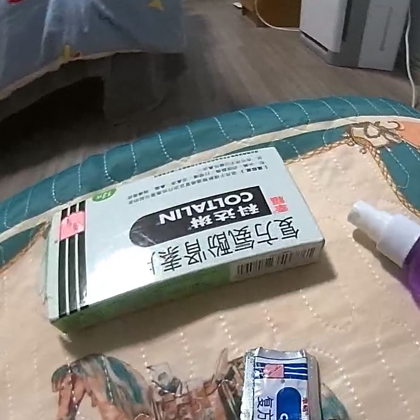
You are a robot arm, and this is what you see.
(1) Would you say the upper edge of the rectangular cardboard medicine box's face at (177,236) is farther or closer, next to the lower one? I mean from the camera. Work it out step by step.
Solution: Normal (right, down, forward): [-0.09, -0.69, -0.72]
Result: Farther
